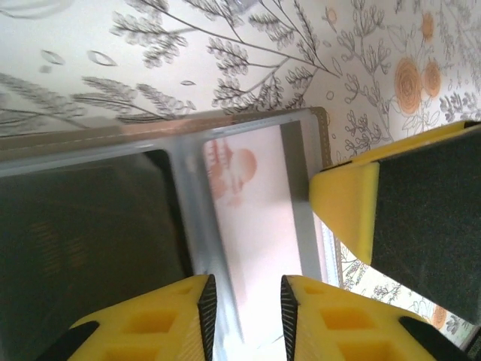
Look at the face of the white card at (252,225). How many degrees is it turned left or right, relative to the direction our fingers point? right by 38 degrees
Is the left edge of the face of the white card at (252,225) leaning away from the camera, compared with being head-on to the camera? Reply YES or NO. NO
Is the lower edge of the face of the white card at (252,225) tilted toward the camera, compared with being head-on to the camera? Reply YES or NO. NO
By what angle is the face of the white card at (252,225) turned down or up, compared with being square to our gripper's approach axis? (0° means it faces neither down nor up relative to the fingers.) up by 19 degrees
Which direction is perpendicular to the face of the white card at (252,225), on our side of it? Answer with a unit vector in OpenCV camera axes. (0.57, 0.08, -0.82)
